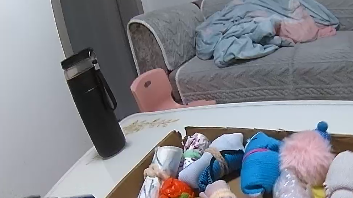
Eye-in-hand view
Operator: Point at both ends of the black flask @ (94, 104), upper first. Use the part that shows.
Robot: (77, 52) and (115, 154)
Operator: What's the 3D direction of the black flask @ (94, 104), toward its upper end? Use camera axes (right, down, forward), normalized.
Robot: [-0.30, -0.92, -0.26]
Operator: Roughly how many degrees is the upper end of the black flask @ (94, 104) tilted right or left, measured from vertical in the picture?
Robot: Left by 21 degrees.
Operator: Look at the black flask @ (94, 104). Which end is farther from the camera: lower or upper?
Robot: Lower.
